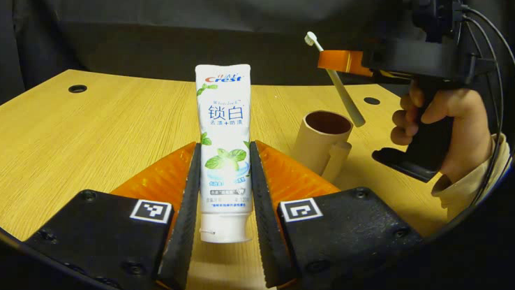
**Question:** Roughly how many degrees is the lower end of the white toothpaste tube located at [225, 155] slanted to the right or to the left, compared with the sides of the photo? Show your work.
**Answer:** Ends: lower [225, 243]; upper [225, 64]
Result: 0 deg

